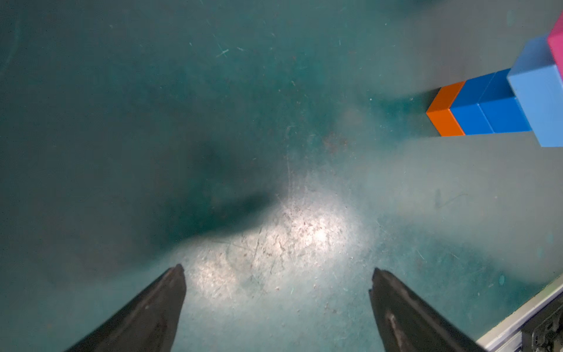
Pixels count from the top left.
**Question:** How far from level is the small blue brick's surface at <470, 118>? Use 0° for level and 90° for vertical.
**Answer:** 85°

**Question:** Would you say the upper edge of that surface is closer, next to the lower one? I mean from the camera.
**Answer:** yes

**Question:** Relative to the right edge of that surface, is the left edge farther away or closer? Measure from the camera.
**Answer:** farther away

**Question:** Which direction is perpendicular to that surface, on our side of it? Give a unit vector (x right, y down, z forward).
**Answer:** [-0.71, 0.70, -0.08]

